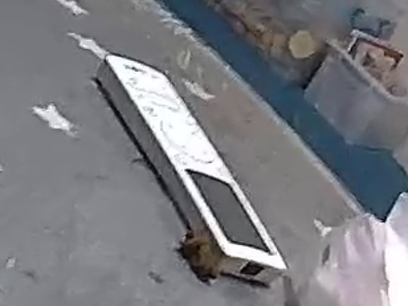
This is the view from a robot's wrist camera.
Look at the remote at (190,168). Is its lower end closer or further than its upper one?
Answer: Closer.
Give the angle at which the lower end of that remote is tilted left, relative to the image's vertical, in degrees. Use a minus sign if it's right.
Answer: -31
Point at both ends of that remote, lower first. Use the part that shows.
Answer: (259,291) and (116,49)
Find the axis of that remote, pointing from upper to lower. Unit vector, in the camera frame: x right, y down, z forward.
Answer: x=0.40, y=0.63, z=-0.67
